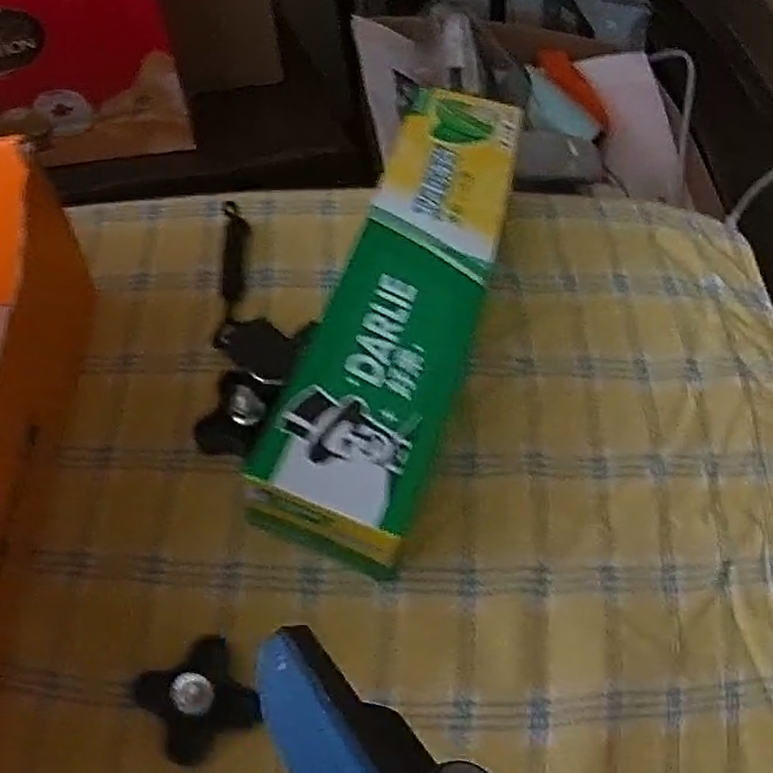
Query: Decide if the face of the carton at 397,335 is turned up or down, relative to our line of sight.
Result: Up
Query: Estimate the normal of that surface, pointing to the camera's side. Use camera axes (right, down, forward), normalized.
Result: [0.08, -0.55, -0.83]
